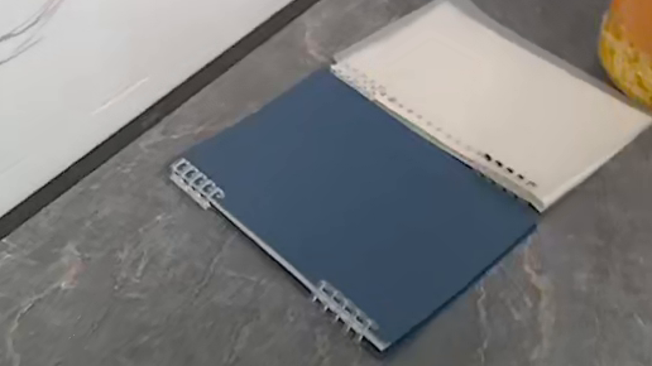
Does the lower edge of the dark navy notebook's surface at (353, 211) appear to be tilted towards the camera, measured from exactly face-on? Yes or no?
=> Yes
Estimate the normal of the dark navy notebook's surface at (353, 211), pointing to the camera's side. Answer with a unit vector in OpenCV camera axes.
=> [0.01, -0.74, -0.68]
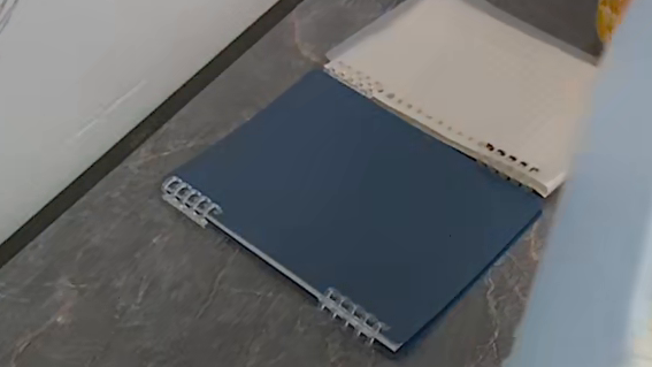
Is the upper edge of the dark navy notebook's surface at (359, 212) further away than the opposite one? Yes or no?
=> Yes
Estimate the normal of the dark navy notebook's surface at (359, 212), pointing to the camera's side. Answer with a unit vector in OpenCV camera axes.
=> [-0.09, -0.73, -0.67]
